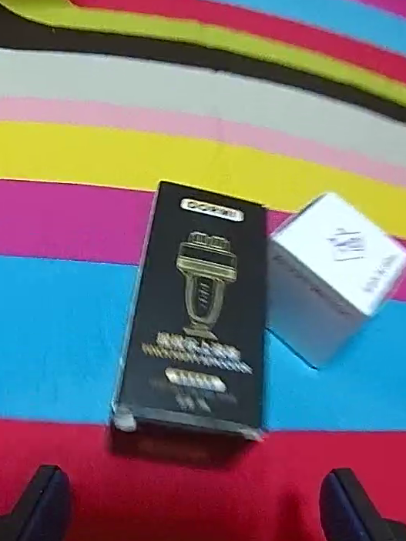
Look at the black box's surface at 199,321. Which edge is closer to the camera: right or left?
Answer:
Left
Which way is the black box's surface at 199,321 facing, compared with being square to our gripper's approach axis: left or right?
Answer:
Right
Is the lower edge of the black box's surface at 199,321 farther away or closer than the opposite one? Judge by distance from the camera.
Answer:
Closer
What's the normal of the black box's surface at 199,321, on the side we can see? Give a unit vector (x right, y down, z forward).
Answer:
x=0.26, y=-0.58, z=-0.77
